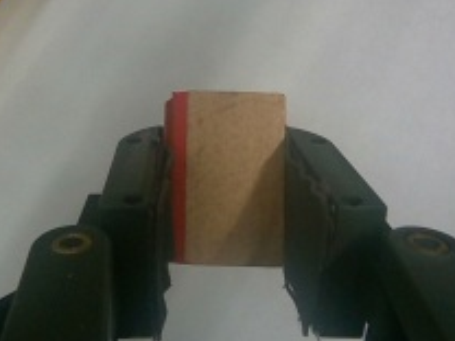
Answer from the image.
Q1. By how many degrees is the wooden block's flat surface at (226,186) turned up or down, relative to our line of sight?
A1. down by 7°

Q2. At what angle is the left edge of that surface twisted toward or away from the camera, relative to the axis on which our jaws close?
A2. 0°

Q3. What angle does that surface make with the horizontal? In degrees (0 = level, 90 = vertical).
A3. 18°

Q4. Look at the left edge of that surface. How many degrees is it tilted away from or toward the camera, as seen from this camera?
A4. toward by 6°

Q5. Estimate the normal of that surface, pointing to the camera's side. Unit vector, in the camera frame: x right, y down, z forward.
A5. (0.10, 0.08, -0.99)

